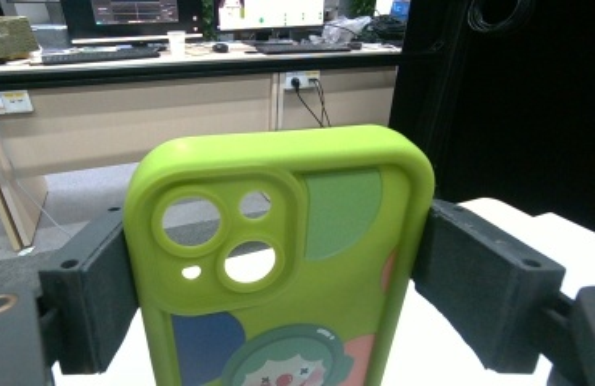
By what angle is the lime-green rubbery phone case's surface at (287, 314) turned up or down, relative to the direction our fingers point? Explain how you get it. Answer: Normal (right, down, forward): x=0.29, y=0.39, z=-0.87
Fingers: x=-0.12, y=-0.30, z=0.95
Result: Down by 6°
